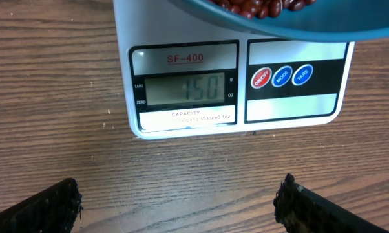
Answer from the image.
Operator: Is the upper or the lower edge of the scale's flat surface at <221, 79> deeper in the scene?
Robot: The lower edge.
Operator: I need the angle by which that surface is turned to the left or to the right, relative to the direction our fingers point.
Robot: To the right by 5 degrees.
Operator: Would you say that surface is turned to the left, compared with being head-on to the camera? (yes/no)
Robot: No.
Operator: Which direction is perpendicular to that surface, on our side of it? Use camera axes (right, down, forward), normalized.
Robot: [0.13, 0.32, -0.94]
